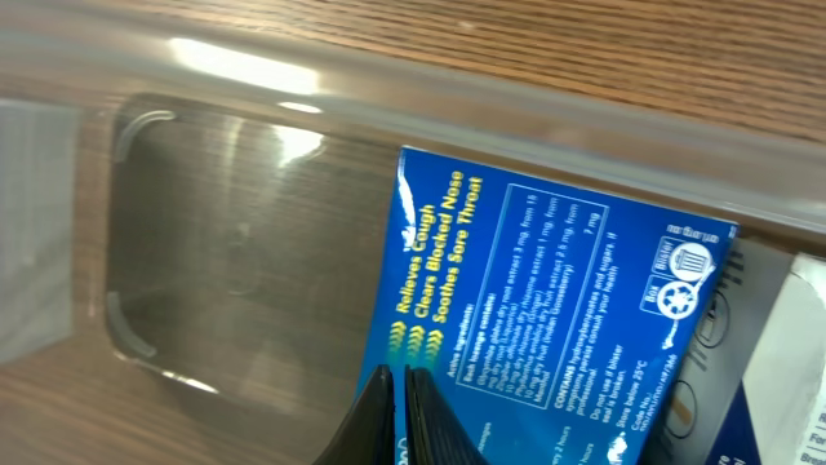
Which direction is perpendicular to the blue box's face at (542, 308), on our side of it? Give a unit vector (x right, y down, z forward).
(-0.12, 0.15, -0.98)
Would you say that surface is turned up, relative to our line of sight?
No
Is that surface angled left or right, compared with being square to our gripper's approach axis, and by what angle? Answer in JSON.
{"direction": "left", "degrees": 7}
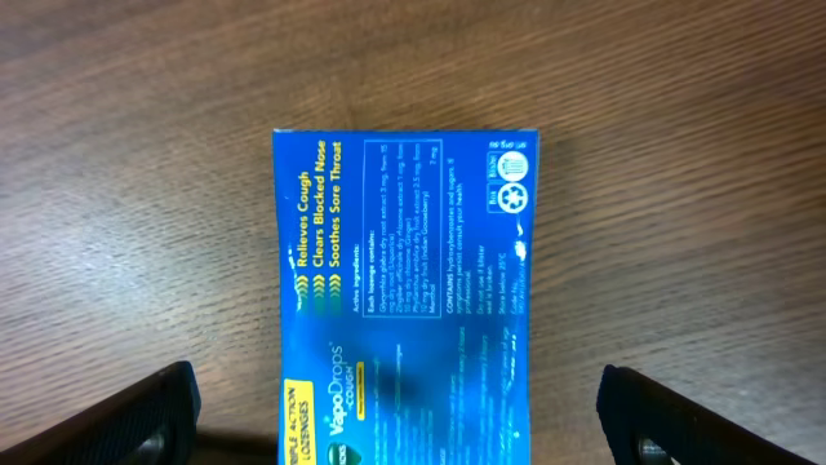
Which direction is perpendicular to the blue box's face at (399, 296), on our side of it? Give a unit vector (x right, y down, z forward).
(-0.01, 0.07, -1.00)
